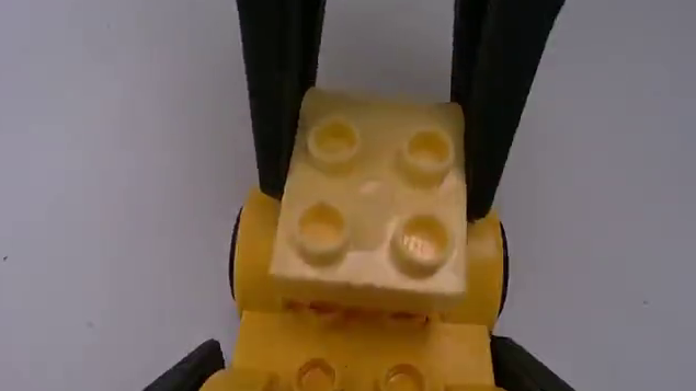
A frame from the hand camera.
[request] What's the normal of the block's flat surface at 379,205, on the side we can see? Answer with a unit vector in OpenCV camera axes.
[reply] (-0.01, -0.42, -0.91)
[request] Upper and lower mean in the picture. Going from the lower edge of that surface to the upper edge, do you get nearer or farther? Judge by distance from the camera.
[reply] farther
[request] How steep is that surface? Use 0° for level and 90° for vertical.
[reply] 14 degrees
